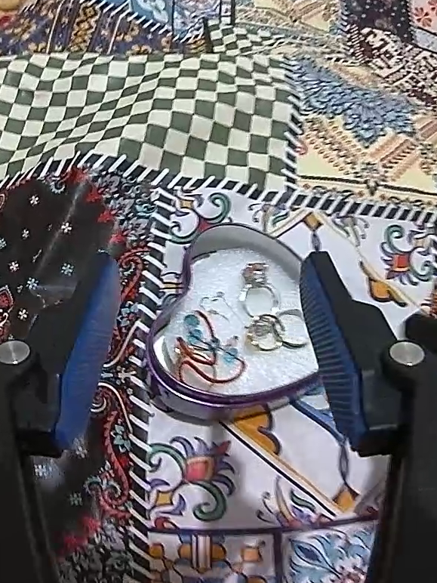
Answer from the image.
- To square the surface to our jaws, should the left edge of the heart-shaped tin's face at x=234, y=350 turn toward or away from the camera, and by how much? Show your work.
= Normal (right, down, forward): (0.19, -0.55, -0.81)
Line between the fingertips: (1.00, 0.00, 0.03)
Result: turn it 10 deg away from the camera
